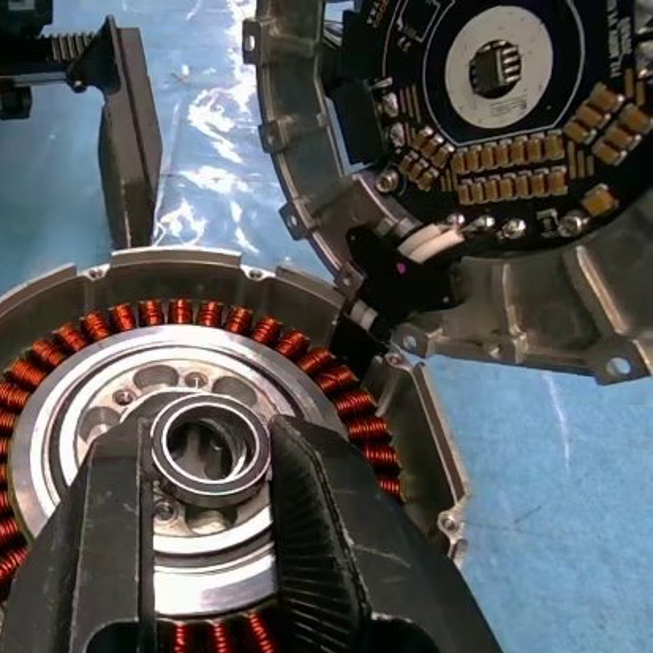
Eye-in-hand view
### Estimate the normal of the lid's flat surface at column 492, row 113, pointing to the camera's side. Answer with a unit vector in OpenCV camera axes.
(-0.60, 0.28, -0.75)

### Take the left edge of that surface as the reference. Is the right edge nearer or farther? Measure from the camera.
nearer

